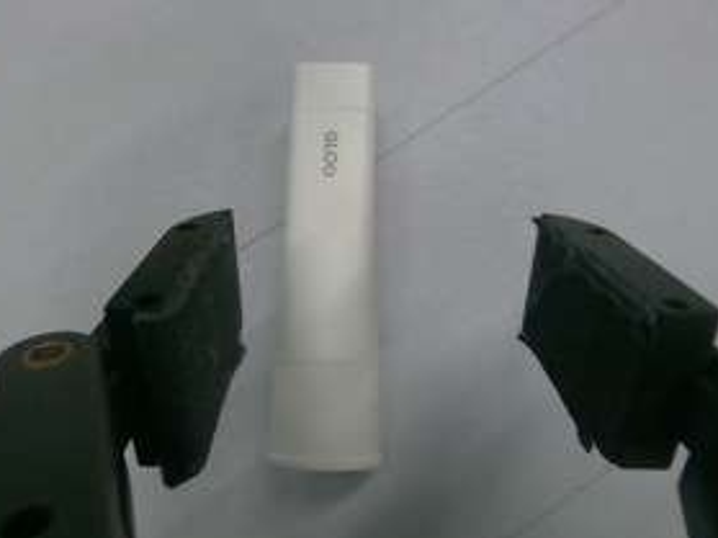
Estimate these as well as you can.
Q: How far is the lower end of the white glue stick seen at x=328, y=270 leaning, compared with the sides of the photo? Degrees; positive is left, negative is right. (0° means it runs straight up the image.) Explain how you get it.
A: Ends: lower x=326, y=470; upper x=330, y=62
Result: 0
